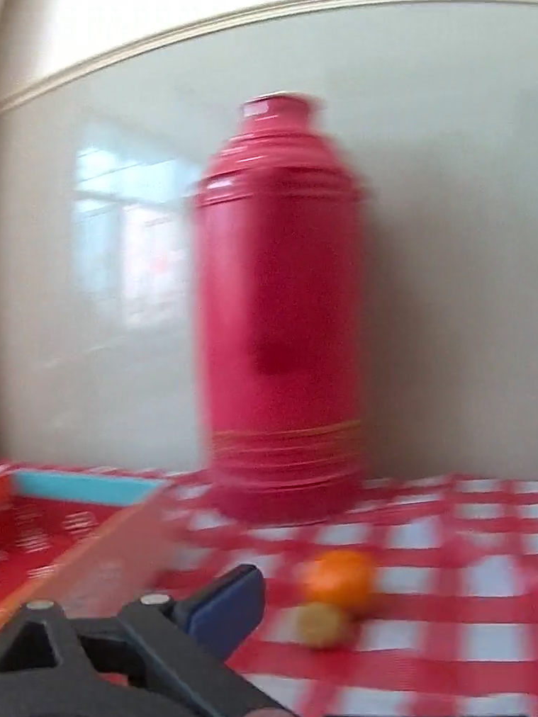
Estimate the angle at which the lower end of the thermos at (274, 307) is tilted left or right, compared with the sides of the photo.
3° right.
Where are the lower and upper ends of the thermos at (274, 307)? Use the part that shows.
(293, 523) and (273, 93)
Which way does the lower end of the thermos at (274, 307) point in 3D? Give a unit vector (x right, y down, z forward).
(0.08, 0.99, 0.11)
